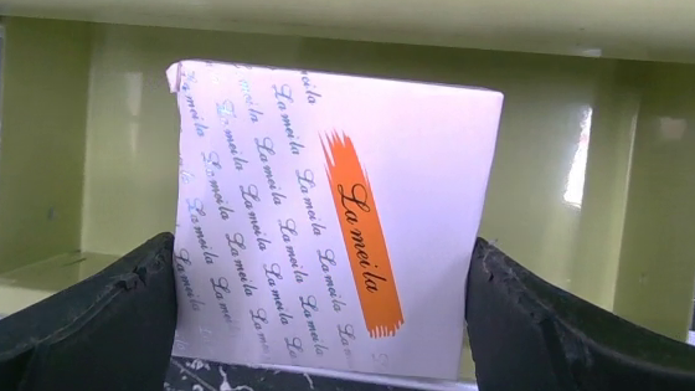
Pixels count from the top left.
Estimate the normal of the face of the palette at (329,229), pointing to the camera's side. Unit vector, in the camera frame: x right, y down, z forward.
x=0.05, y=0.28, z=-0.96

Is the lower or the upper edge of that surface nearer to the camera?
Upper.

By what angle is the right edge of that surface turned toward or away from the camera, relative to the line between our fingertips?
Away by 1 degree.

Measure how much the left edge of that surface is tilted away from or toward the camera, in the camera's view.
Toward by 1 degree.

